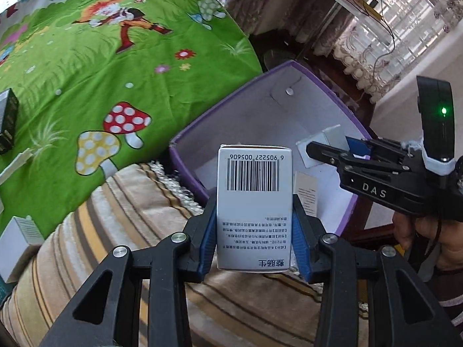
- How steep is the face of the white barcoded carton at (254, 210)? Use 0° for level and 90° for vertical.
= 25 degrees
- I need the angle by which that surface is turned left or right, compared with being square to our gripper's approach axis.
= 0 degrees
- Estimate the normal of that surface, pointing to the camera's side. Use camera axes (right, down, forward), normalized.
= (-0.09, -0.08, -0.99)
